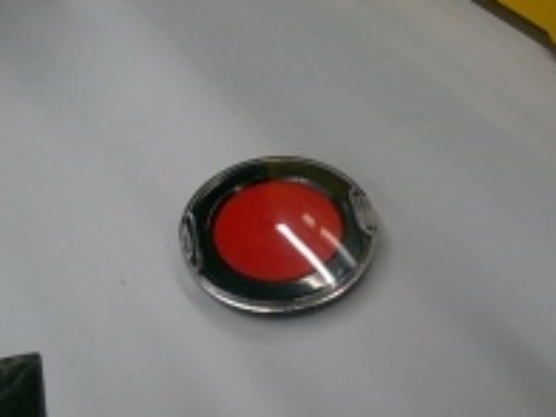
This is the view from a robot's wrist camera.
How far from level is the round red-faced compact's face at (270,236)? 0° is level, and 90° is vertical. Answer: 3°
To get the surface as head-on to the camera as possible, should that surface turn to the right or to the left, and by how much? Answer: Turn it 3° to the right
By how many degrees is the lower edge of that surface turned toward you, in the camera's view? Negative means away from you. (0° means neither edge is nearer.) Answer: 38
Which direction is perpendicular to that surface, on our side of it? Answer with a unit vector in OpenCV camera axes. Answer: x=-0.04, y=-0.65, z=-0.76
